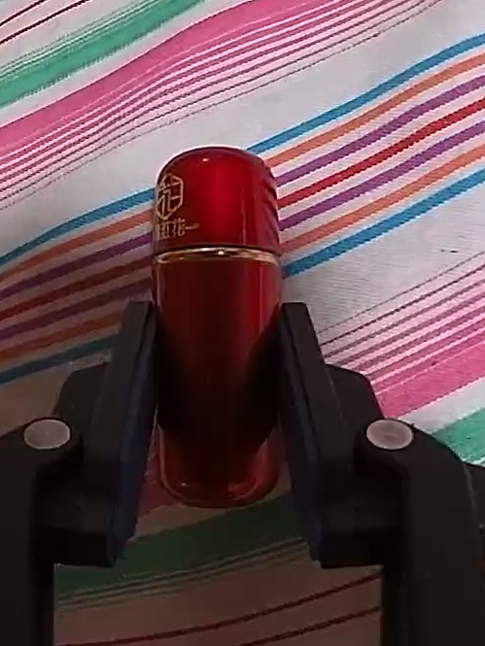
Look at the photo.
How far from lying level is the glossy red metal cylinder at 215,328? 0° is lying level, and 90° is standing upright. 5 degrees
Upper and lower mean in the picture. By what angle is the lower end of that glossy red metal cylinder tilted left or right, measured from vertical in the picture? left by 1 degree
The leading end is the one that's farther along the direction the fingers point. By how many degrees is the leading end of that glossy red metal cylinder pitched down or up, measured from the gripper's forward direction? up by 60 degrees
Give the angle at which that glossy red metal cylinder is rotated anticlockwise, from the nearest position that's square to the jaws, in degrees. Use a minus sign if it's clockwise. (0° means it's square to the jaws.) -1
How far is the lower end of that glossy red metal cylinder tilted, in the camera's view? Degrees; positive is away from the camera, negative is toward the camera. 1
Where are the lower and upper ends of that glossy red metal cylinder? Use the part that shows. 212,506 and 218,148
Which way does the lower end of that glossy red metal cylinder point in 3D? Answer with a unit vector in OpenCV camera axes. [-0.01, 1.00, 0.00]
